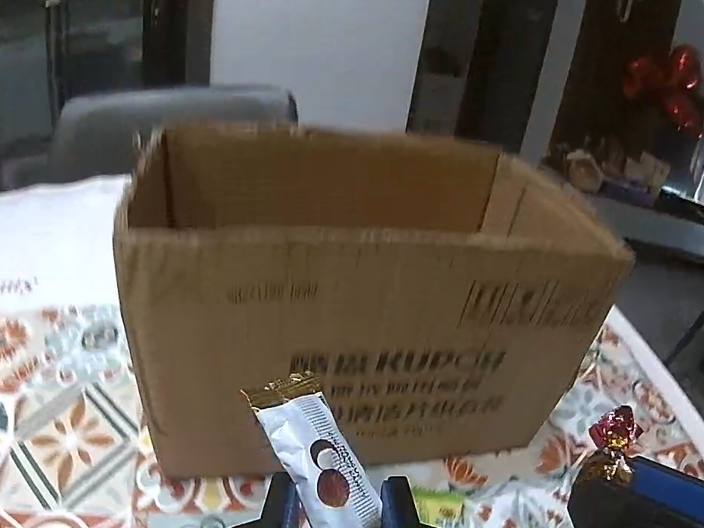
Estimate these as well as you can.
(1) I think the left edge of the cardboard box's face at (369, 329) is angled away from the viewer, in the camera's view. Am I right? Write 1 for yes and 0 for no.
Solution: 0
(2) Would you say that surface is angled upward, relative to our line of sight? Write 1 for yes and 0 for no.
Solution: 0
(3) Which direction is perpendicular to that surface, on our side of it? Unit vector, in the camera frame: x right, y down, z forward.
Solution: x=0.20, y=0.54, z=-0.82
